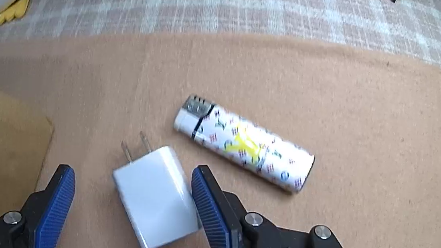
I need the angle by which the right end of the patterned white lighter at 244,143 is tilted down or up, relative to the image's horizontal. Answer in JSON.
{"direction": "down", "degrees": 28}
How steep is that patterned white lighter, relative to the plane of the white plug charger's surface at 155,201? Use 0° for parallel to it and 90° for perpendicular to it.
5 degrees.
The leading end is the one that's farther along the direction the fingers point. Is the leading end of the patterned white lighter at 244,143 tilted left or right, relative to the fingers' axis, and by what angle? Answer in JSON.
{"direction": "left", "degrees": 52}
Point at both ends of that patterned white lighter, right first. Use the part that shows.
307,177 and 179,109
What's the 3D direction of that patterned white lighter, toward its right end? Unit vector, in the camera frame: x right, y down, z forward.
(0.88, 0.44, -0.17)
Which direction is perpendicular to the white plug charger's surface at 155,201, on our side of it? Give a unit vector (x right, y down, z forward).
(0.04, -0.24, -0.97)
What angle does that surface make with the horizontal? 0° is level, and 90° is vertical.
6 degrees.
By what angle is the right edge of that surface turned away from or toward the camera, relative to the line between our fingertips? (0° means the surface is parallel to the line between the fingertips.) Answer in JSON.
{"direction": "toward", "degrees": 17}
